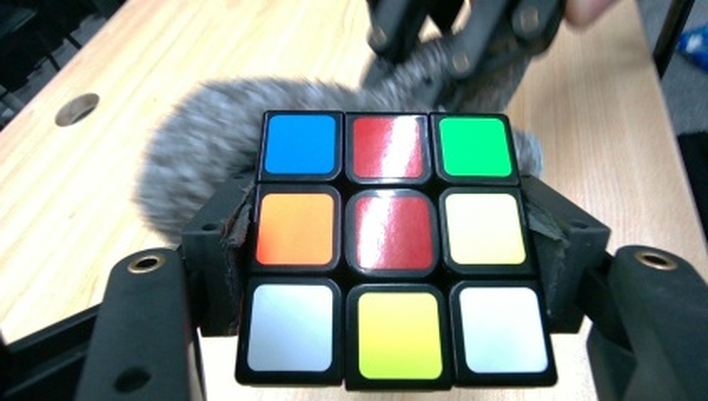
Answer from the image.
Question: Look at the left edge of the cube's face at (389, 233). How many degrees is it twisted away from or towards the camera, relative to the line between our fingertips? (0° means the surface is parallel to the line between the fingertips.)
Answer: away by 1 degree

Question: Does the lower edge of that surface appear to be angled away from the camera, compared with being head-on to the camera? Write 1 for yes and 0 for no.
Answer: 0

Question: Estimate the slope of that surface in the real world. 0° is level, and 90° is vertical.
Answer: 16 degrees

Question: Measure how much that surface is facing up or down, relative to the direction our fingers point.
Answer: up by 40 degrees

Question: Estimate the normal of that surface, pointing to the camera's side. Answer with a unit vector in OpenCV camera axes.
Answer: (-0.01, -0.38, -0.93)

